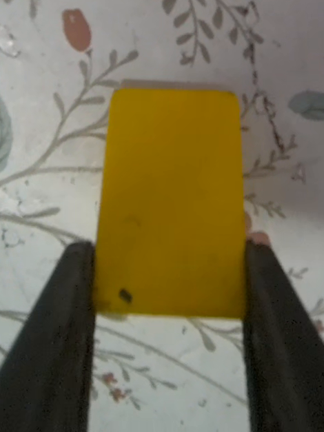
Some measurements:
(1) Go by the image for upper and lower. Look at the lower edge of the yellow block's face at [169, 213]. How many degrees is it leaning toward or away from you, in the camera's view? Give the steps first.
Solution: Normal (right, down, forward): (-0.04, -0.11, -0.99)
Result: toward by 6°
